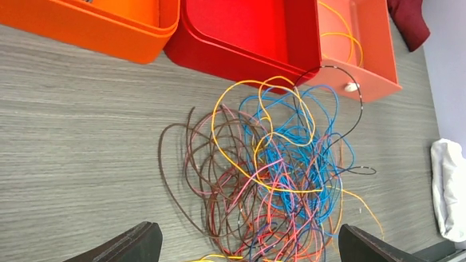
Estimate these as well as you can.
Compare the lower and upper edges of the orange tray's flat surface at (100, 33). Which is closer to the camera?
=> Upper.
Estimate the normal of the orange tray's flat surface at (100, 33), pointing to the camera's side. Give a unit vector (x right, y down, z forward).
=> x=0.03, y=0.94, z=-0.34
